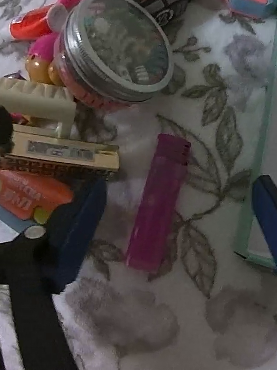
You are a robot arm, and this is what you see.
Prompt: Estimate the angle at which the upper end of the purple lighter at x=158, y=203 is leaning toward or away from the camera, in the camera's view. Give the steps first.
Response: Ends: upper x=175, y=136; lower x=142, y=270
Axis, lower to upper (right, down, forward): x=0.26, y=-0.96, z=0.11
Result: 4° away.

